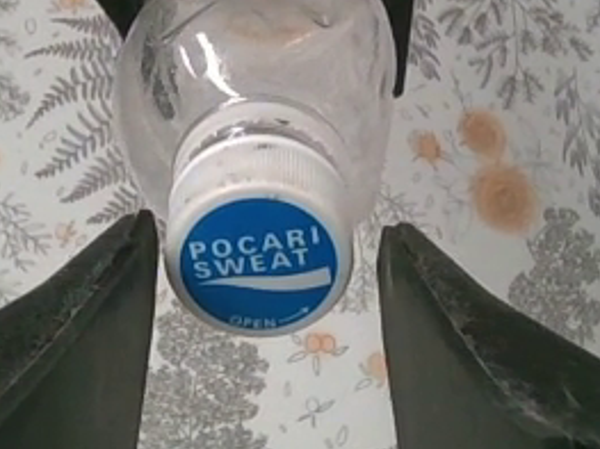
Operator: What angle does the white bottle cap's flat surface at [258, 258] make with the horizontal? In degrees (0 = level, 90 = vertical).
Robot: 47°
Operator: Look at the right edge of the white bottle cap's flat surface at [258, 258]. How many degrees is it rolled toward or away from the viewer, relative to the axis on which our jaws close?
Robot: 2° away from the viewer
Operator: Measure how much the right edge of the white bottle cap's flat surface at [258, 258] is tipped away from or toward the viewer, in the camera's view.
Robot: 1° away from the viewer
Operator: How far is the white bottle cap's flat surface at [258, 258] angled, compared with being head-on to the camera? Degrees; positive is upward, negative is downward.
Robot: -30
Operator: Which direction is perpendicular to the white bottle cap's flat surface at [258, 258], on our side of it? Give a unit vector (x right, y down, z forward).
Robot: (0.05, 0.47, -0.88)
